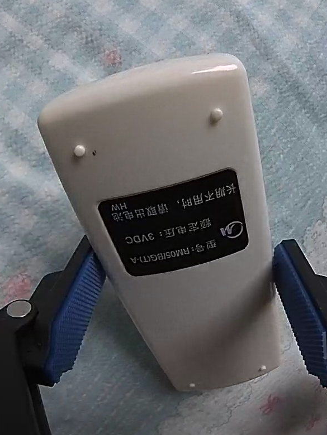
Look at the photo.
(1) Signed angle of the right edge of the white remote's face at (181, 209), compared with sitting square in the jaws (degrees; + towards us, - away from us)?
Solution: -7
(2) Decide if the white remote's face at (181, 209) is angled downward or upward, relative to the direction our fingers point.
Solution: downward
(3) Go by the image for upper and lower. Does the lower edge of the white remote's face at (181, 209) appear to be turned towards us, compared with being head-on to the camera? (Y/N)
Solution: N
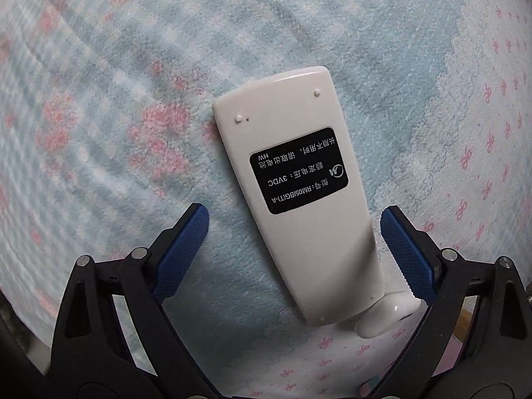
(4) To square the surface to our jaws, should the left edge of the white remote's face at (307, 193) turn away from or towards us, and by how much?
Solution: turn it 9 degrees away from us
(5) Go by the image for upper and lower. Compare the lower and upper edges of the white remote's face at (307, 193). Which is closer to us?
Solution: the upper edge
